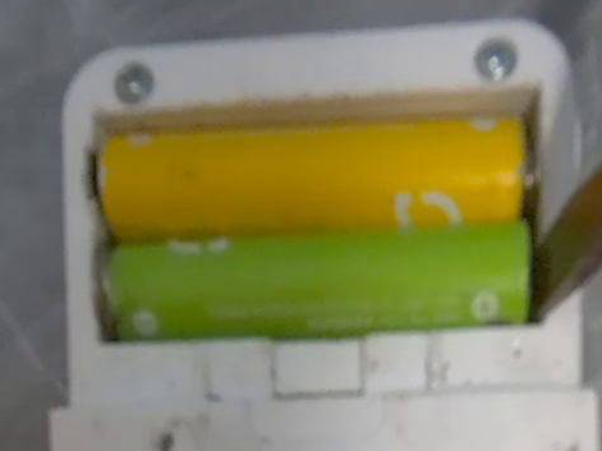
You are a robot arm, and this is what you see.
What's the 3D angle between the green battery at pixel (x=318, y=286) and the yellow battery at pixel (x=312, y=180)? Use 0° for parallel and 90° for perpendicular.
3°
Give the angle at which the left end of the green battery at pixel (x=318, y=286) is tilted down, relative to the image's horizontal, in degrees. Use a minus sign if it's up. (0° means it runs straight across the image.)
2
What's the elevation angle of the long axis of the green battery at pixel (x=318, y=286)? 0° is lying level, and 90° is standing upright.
9°
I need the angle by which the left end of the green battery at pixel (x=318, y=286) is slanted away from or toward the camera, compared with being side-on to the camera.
9° away
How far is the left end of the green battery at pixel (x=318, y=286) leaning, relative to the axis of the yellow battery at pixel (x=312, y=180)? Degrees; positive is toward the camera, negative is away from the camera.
-3
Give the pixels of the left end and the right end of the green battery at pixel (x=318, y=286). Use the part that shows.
(x=105, y=292) and (x=529, y=280)
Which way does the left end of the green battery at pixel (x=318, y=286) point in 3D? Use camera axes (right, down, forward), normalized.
x=-0.99, y=0.04, z=0.16
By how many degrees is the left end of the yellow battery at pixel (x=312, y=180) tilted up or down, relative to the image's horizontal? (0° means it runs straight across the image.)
3° down
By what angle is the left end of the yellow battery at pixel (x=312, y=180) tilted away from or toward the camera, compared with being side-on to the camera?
6° away
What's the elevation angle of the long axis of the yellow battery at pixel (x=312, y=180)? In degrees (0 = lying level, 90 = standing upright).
11°
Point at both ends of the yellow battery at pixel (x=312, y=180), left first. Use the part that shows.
(x=98, y=193) and (x=525, y=168)
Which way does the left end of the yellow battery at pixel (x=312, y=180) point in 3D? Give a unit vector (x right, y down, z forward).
x=-0.99, y=0.05, z=0.12
